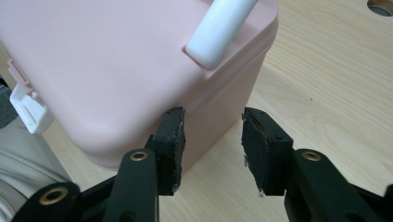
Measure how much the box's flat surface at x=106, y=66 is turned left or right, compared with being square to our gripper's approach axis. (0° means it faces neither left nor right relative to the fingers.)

7° left

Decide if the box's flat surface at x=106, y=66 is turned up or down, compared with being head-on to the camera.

Up

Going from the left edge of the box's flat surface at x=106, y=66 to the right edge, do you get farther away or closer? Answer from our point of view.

Closer

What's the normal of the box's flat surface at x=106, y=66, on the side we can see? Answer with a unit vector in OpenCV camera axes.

[-0.08, -0.39, -0.92]

